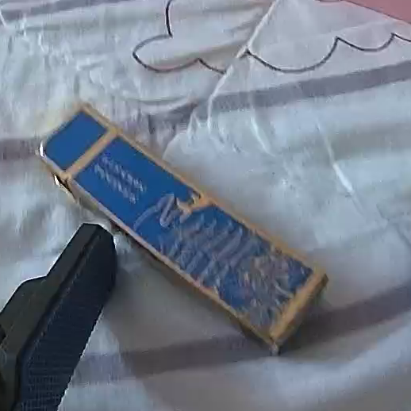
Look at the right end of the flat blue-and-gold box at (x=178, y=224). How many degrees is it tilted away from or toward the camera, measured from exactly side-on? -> Toward the camera by 23 degrees.
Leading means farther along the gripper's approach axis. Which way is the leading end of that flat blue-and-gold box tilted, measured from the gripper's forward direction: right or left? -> Left.
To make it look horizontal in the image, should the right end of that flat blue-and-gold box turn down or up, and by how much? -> Turn it up by 38 degrees.
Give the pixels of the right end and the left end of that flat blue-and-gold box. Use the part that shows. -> (x=306, y=316) and (x=57, y=123)
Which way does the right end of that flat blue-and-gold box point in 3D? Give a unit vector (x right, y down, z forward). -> x=0.76, y=0.56, z=-0.33
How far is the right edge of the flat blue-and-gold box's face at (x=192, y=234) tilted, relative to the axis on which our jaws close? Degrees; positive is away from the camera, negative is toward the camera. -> 1
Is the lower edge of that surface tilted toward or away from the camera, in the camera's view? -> Toward the camera.
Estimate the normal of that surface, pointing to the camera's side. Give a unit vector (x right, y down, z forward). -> x=-0.08, y=-0.43, z=-0.90
